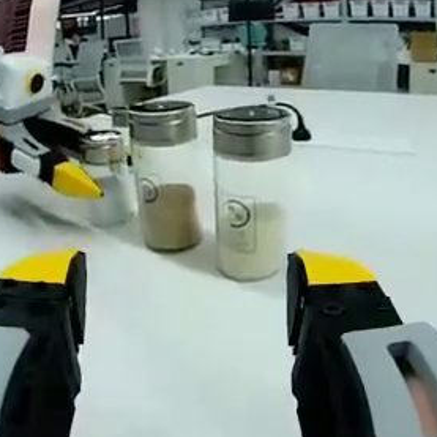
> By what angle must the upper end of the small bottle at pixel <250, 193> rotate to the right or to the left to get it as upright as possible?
0 deg
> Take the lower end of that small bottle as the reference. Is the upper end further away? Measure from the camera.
No
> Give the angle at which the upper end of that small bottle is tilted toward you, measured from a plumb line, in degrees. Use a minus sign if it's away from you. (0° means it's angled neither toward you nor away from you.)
-1
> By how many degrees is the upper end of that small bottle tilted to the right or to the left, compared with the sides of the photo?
Right by 1 deg
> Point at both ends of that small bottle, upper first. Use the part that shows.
<250, 106> and <246, 280>
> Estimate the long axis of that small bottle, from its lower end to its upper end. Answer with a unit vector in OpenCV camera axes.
[-0.02, -0.88, -0.48]
